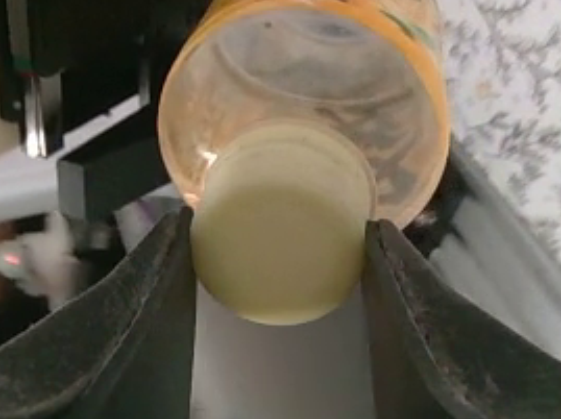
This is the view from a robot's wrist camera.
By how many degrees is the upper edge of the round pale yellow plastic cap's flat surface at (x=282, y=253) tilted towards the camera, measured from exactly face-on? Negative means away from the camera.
23
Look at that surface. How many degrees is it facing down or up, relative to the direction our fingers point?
Up by 36 deg
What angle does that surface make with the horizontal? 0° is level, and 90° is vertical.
63 deg
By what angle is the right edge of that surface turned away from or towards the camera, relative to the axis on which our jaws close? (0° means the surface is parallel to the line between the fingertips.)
Towards the camera by 1 deg
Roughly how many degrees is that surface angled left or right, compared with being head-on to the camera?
Left by 2 deg
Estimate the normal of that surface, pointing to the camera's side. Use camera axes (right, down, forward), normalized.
(-0.04, 0.33, -0.94)
